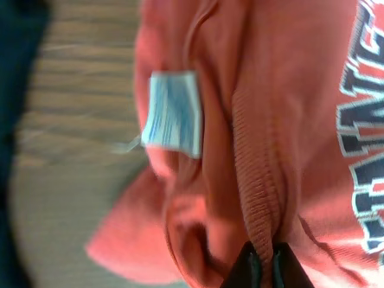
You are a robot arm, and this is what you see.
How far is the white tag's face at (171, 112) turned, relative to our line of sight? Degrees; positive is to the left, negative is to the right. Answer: 30
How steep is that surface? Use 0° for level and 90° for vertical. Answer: 21 degrees
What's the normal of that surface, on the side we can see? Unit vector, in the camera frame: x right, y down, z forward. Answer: x=-0.45, y=-0.04, z=-0.89
